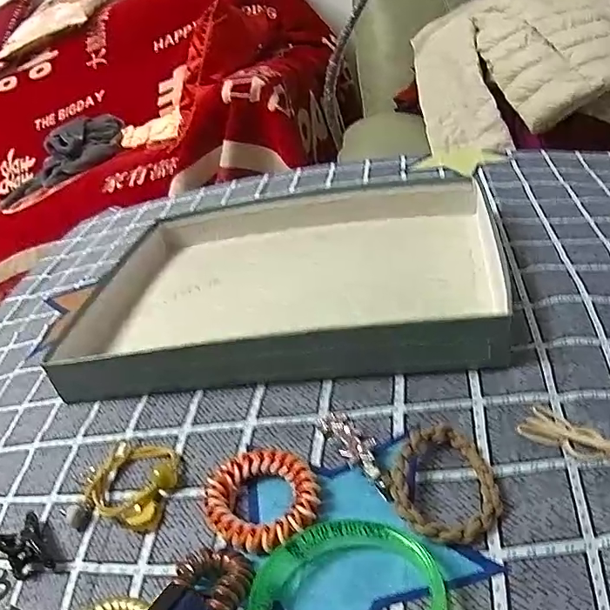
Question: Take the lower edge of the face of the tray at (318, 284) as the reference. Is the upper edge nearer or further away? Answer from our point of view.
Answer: Further away.

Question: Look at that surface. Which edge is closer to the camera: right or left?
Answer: The right edge.

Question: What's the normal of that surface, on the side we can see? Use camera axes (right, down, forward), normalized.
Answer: x=-0.20, y=-0.83, z=-0.52

